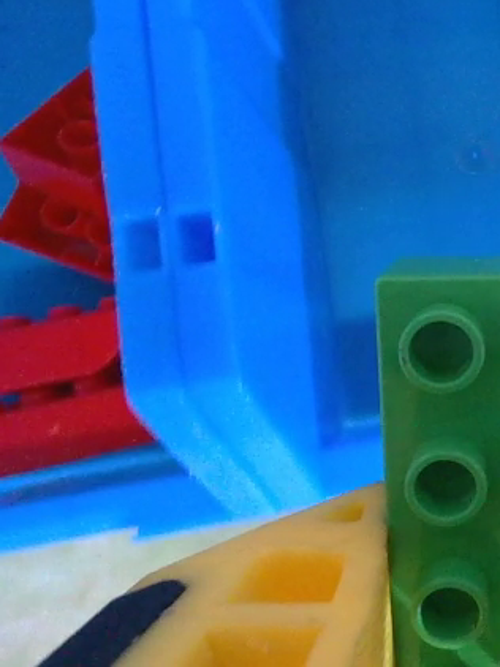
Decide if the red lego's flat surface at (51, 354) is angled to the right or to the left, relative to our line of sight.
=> To the left
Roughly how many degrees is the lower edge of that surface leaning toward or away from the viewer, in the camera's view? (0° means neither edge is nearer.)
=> Toward the viewer by 3°
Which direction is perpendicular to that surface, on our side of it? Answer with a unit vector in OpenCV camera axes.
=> x=-0.32, y=-0.06, z=-0.95
